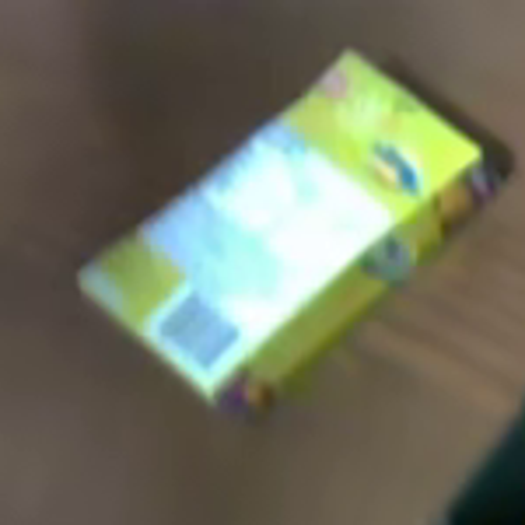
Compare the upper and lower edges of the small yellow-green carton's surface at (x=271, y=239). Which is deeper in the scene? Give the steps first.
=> Normal (right, down, forward): x=-0.40, y=-0.47, z=-0.79
Result: Upper.
